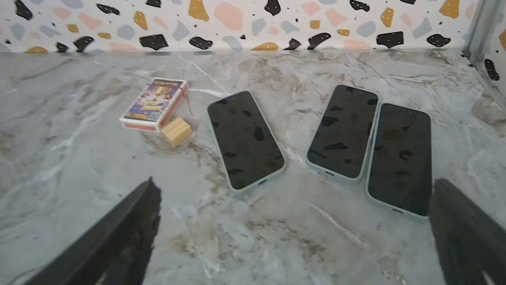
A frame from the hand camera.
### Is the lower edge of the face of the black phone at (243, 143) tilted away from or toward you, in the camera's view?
Toward.

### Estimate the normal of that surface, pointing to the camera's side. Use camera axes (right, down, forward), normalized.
(-0.12, -0.61, -0.79)

